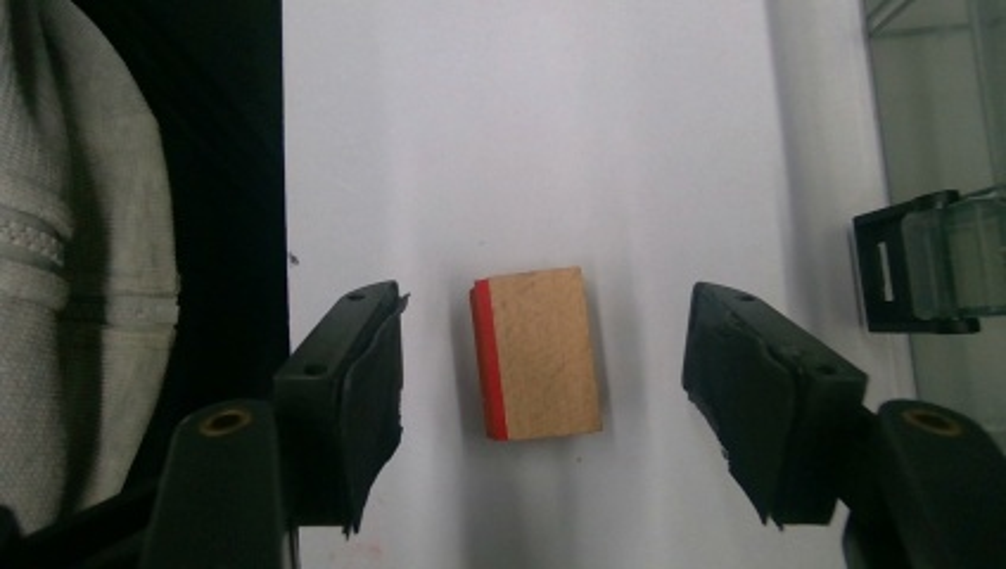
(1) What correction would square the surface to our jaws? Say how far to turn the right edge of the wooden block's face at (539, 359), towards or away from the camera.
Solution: turn it 4 deg away from the camera
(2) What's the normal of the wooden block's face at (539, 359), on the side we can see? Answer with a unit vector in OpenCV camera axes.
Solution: [-0.06, -0.04, -1.00]
